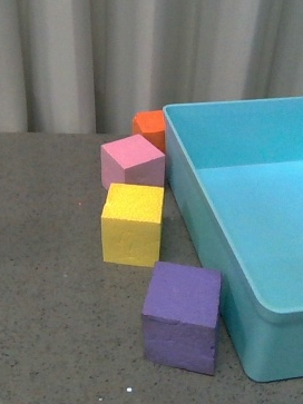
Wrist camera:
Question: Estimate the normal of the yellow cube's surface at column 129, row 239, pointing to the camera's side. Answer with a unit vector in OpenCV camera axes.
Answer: [-0.10, 0.62, -0.78]

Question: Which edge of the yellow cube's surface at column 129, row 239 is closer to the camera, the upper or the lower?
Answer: The upper edge

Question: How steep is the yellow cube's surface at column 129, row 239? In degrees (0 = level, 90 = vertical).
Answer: 89°

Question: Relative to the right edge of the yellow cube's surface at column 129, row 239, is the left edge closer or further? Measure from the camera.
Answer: Further

